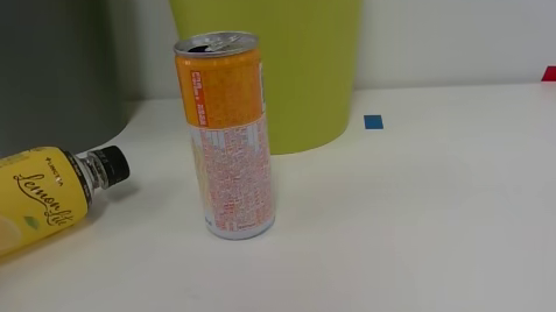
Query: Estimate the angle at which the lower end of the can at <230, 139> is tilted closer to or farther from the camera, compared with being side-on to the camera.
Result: 26° farther from the camera.
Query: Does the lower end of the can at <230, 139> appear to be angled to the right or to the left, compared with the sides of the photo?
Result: To the right.
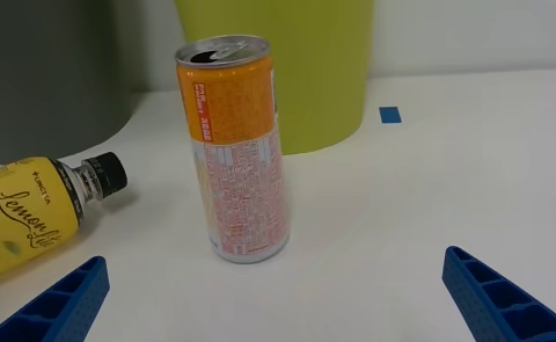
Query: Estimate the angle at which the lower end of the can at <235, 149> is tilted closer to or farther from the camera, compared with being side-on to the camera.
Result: 31° farther from the camera.
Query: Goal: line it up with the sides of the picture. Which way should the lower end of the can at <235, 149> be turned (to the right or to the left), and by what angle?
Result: Turn it 8° to the left.
